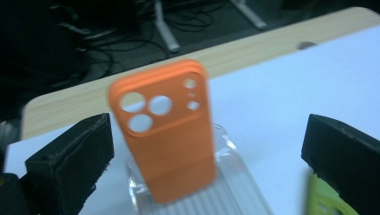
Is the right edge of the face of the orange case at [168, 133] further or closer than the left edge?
further
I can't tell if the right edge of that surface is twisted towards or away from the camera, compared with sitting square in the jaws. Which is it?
away
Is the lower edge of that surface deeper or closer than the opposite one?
deeper
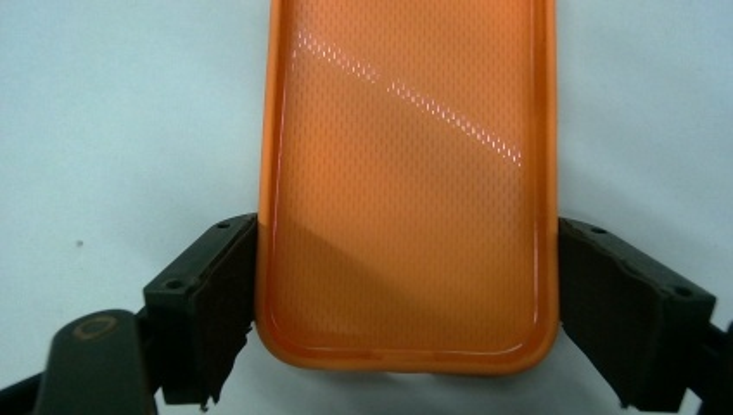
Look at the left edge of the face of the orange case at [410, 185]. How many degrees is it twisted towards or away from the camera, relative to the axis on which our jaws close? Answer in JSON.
{"direction": "away", "degrees": 2}
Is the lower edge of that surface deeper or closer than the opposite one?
closer
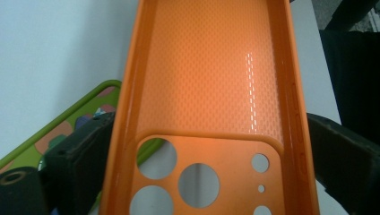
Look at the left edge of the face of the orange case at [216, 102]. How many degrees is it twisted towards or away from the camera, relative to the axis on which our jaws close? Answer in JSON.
{"direction": "none", "degrees": 0}
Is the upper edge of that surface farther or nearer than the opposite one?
farther
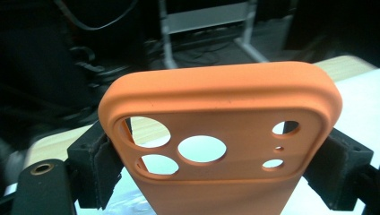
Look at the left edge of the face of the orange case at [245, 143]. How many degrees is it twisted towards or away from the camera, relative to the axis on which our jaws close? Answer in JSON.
{"direction": "away", "degrees": 2}
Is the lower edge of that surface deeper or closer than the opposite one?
deeper
